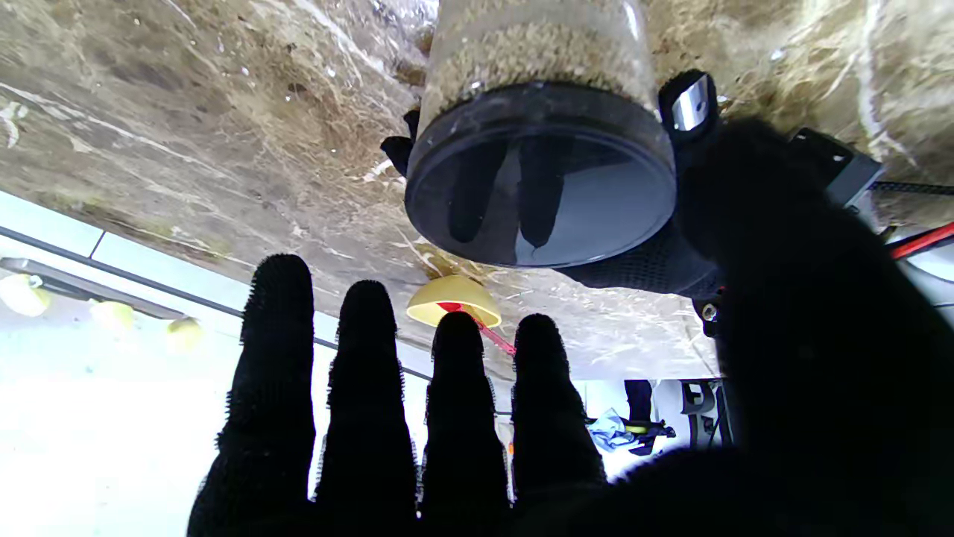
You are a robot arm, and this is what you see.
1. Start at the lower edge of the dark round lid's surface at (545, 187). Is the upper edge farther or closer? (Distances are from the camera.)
Closer
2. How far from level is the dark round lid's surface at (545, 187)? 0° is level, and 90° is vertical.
7 deg
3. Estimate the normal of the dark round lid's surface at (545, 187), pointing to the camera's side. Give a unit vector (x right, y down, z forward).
[-0.03, 0.85, -0.52]
